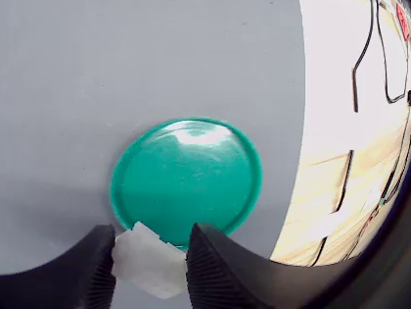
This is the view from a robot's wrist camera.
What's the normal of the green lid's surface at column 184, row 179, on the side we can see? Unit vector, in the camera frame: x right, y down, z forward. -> (0.20, 0.23, -0.95)
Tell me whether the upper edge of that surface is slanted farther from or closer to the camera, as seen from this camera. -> Closer
